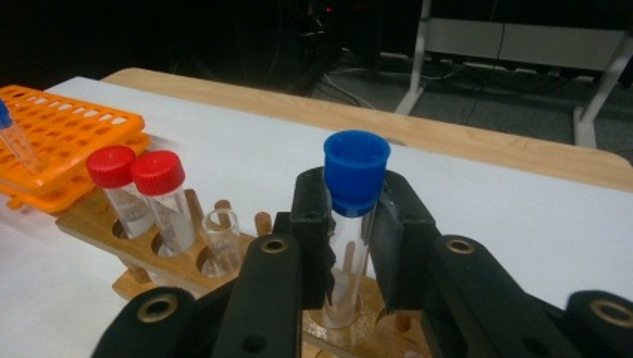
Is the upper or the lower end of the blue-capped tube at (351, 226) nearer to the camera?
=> the upper end
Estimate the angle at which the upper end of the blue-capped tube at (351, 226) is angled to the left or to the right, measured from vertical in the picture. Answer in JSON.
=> {"direction": "right", "degrees": 4}
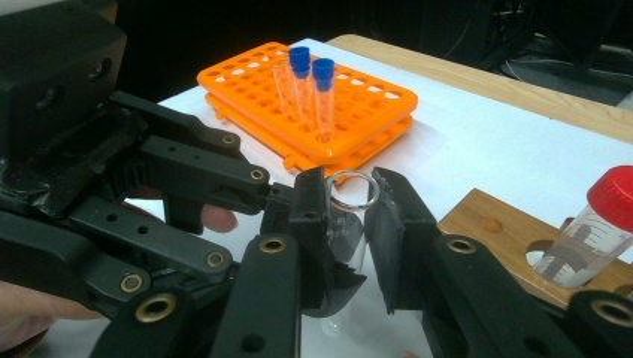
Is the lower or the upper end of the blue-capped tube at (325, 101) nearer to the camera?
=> the upper end
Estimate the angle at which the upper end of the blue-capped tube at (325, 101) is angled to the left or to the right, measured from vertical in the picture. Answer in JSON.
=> {"direction": "left", "degrees": 4}
